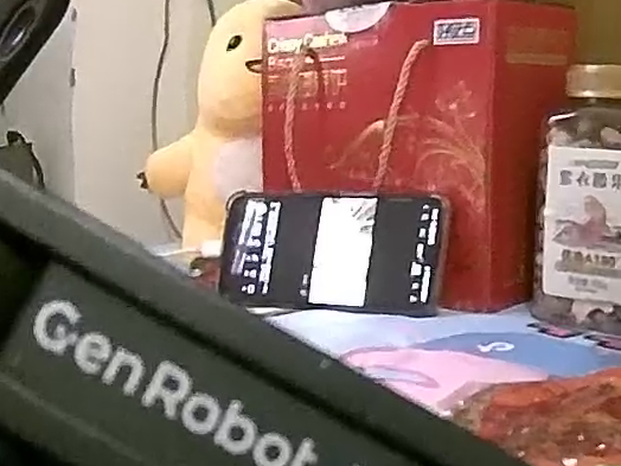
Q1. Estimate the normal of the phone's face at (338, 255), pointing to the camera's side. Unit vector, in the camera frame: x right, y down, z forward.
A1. [-0.47, -0.21, -0.86]

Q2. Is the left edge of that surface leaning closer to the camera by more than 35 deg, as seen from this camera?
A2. Nope

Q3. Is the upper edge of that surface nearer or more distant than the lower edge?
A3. More distant

